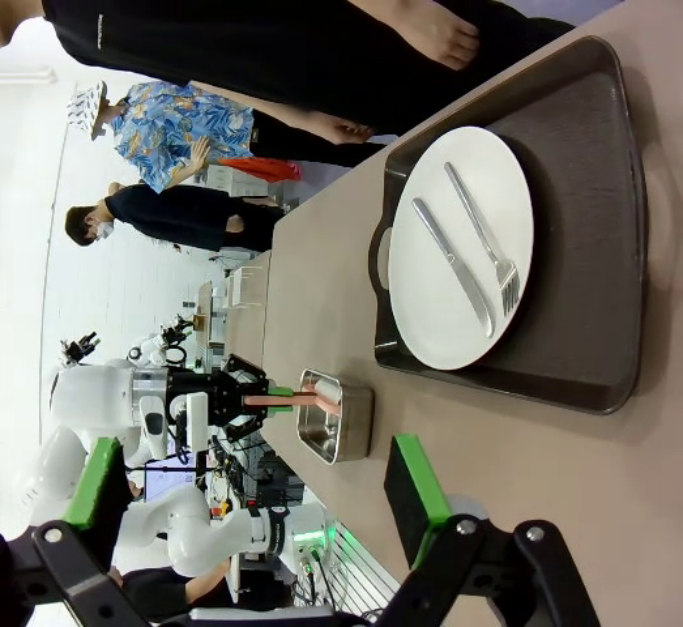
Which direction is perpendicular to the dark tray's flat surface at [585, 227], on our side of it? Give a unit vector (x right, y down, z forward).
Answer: x=-0.88, y=-0.08, z=-0.46
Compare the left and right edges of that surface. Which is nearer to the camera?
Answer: Right.
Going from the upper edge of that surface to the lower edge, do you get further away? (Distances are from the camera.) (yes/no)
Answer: No.
